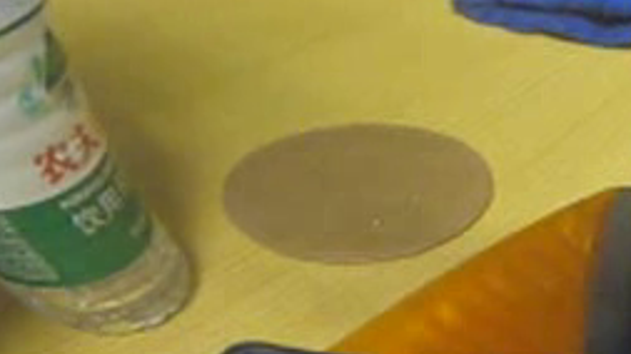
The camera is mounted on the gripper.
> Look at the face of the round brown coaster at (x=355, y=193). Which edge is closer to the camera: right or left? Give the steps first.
Normal (right, down, forward): x=-0.22, y=-0.78, z=-0.58
Result: The right edge
